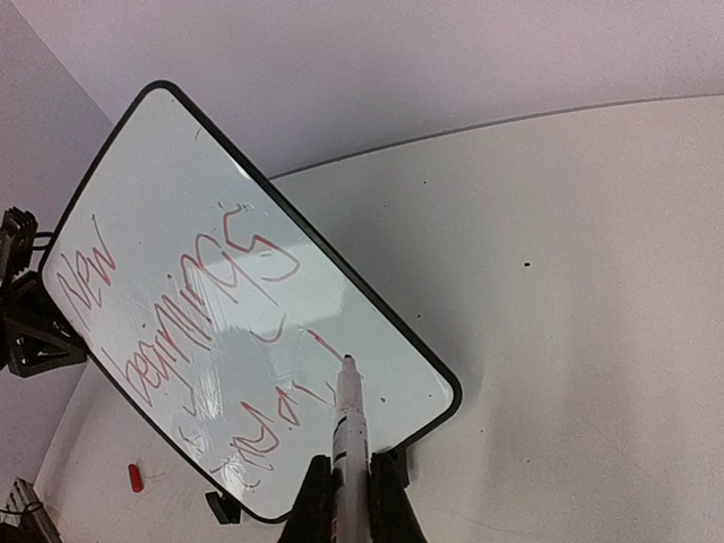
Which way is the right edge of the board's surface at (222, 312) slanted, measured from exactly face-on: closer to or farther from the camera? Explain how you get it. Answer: Normal (right, down, forward): (-0.10, 0.21, -0.97)
Result: closer to the camera
